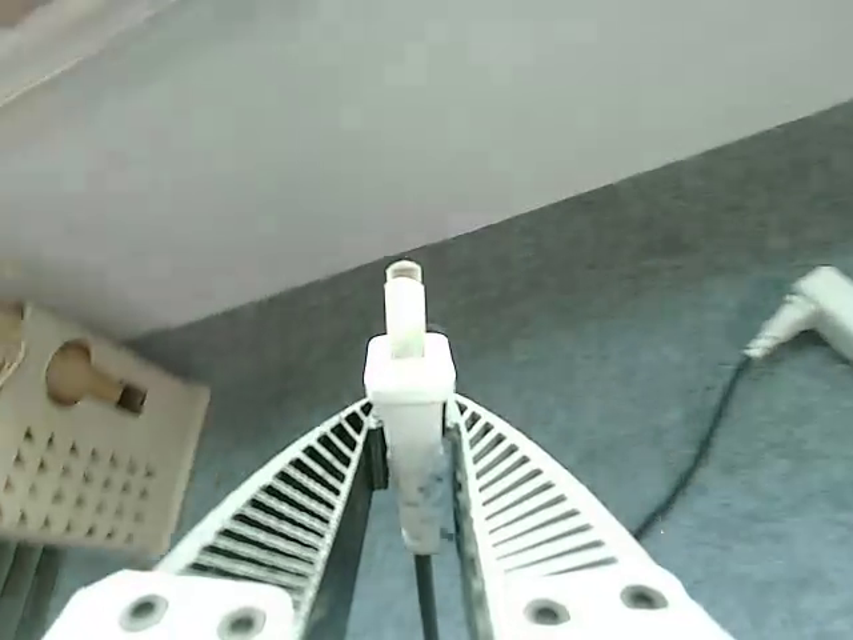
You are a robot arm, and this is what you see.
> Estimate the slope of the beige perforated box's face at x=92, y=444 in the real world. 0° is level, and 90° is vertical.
83 degrees
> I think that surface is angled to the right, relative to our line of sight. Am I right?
yes
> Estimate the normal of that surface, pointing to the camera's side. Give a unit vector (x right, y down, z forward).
(0.86, -0.11, -0.49)
